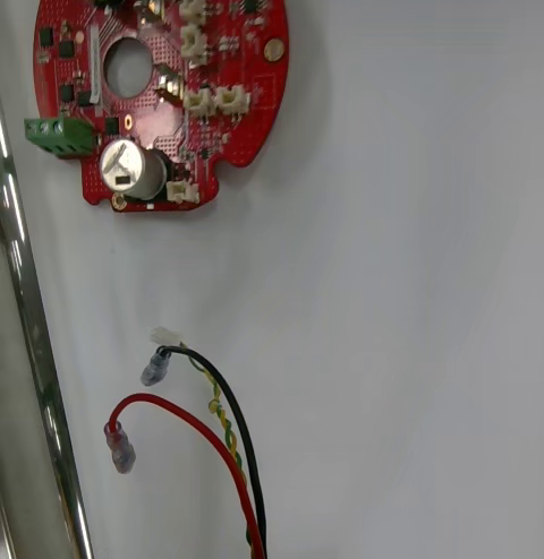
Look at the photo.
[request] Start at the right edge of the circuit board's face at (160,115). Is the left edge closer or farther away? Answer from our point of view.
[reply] Farther away.
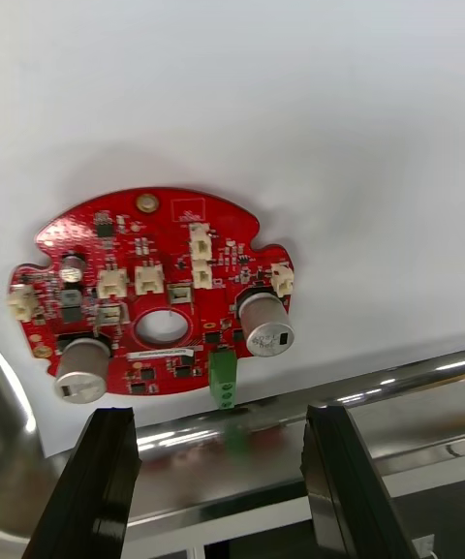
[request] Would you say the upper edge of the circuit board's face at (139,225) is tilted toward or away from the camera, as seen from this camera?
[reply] Toward the camera.
